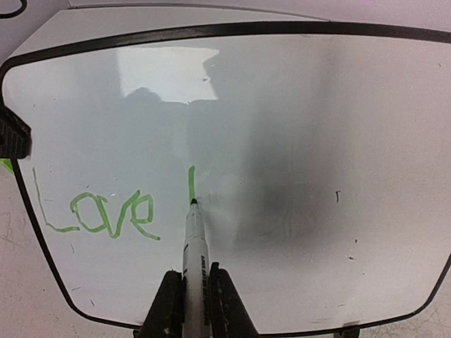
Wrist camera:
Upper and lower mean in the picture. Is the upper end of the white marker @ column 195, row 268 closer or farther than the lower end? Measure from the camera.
farther

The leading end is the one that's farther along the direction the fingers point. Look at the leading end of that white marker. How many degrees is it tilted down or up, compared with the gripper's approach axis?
down by 18°

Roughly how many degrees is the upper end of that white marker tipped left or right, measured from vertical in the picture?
0°

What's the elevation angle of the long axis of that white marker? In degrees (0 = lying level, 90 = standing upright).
43°

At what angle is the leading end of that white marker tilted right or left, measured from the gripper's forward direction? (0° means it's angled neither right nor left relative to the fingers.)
0°

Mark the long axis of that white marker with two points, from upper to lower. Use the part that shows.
column 195, row 199 and column 196, row 337

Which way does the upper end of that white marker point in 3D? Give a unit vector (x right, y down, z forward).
[-0.10, -0.25, 0.96]

